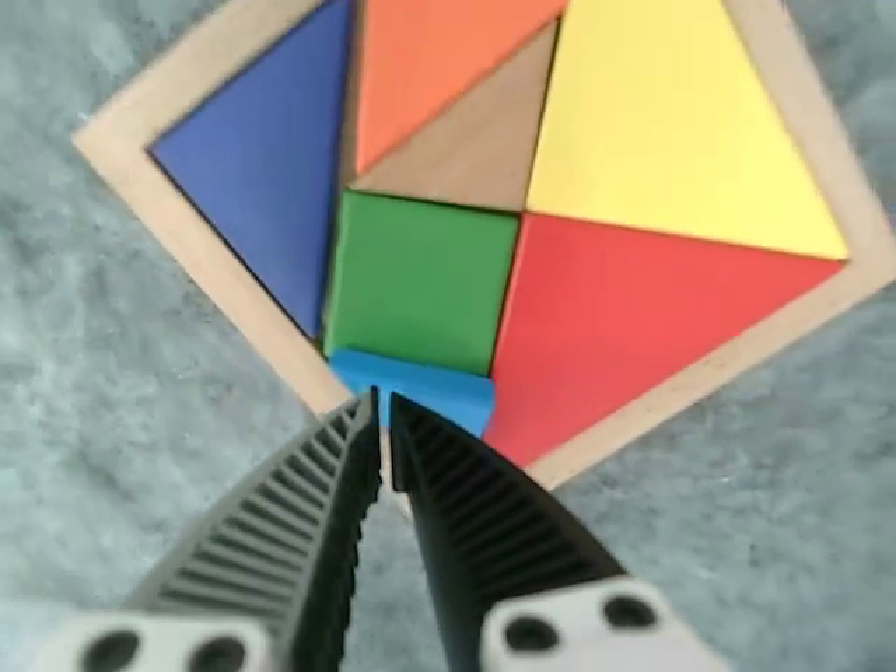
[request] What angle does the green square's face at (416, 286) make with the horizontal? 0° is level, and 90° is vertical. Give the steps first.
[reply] Normal (right, down, forward): (0.01, 0.40, -0.92)
Up: (-0.01, 0.41, -0.91)
Result: 1 degree
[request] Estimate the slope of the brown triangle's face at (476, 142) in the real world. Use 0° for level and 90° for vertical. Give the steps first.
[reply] Normal (right, down, forward): (0.00, 0.39, -0.92)
Up: (-0.01, 0.41, -0.91)
Result: 1 degree
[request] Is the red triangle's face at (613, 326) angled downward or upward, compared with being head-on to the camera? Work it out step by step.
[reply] Normal (right, down, forward): (-0.01, 0.41, -0.91)
Result: Down
